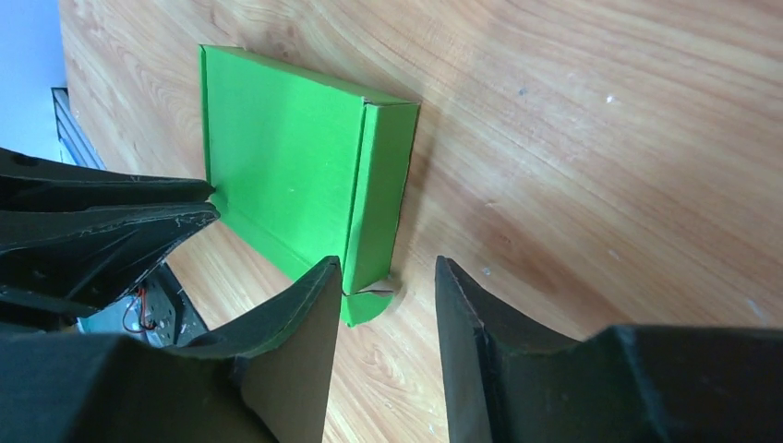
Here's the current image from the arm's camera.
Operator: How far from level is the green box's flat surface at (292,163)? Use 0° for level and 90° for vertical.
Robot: 1°
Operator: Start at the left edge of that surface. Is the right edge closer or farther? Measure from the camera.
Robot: closer
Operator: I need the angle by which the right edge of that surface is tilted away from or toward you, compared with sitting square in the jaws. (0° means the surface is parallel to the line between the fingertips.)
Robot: toward by 40°
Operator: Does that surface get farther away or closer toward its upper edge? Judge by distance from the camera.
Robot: closer
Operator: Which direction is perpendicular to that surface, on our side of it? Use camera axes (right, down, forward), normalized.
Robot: (-0.64, 0.23, -0.73)
